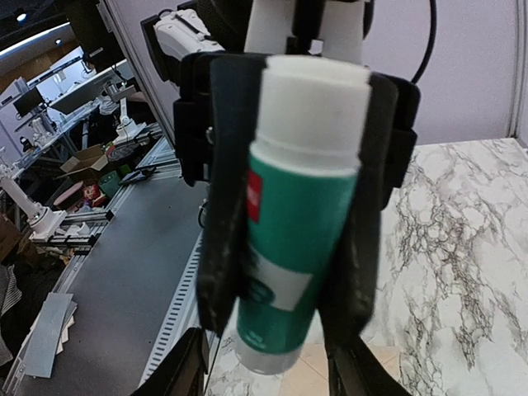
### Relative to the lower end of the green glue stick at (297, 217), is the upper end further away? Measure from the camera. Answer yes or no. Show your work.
Ends: upper (327, 59); lower (258, 372)
Axis, lower to upper (right, down, forward): x=0.15, y=-0.91, z=-0.39
Result: No.

